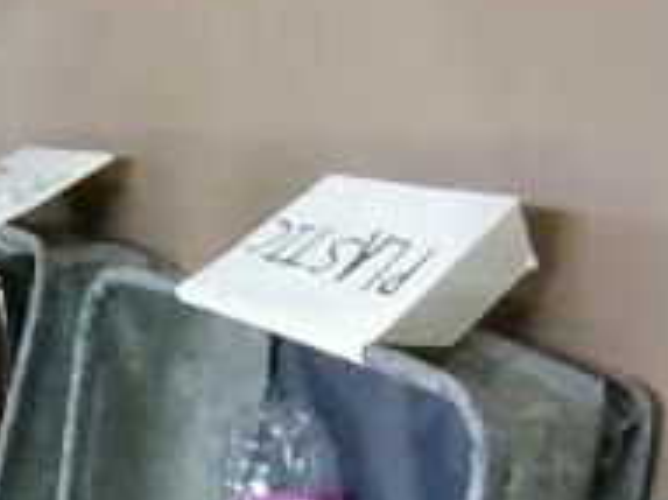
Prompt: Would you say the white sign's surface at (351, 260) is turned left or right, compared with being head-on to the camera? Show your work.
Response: Normal (right, down, forward): (-0.36, -0.82, -0.44)
Result: left

